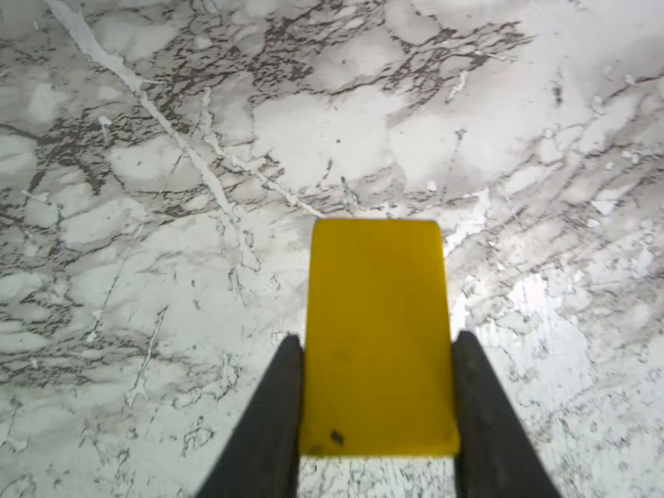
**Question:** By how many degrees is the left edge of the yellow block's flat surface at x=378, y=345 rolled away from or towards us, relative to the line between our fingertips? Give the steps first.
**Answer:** Normal (right, down, forward): (-0.08, -0.35, -0.94)
Line between the fingertips: (1.00, 0.00, -0.07)
Result: away by 1 degree

